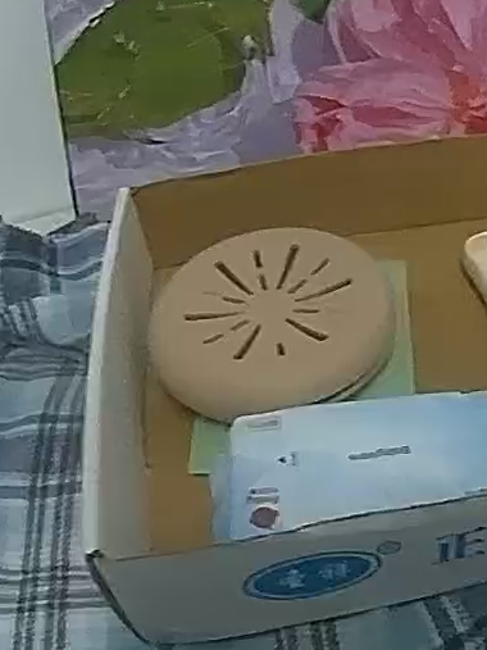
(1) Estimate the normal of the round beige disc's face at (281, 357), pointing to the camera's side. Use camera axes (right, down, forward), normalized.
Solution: (-0.13, -0.71, -0.69)
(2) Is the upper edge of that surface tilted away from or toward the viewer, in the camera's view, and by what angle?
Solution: Away from the viewer by 43 deg
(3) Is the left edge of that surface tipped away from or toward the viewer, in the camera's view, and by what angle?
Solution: Away from the viewer by 8 deg
